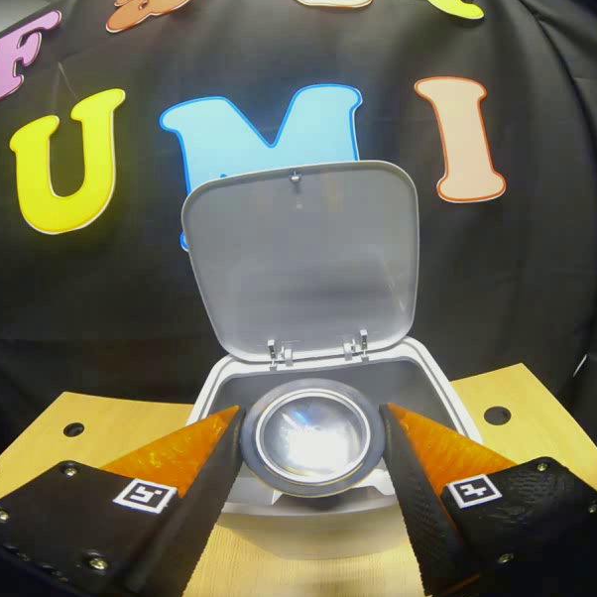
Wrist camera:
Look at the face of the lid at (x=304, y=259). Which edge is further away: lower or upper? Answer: Lower.
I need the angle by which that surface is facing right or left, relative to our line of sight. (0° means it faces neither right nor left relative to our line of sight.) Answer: 3 degrees right.
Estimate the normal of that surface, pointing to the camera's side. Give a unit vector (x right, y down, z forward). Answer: (0.02, 0.46, -0.89)
